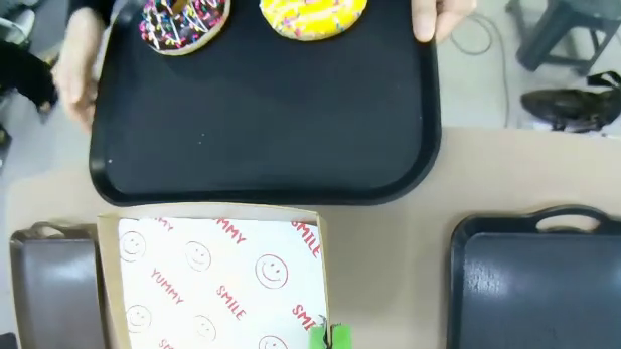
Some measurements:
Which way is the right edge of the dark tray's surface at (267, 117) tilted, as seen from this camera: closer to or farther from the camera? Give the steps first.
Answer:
Normal (right, down, forward): (-0.22, -0.11, -0.97)
Result: Closer to the camera.
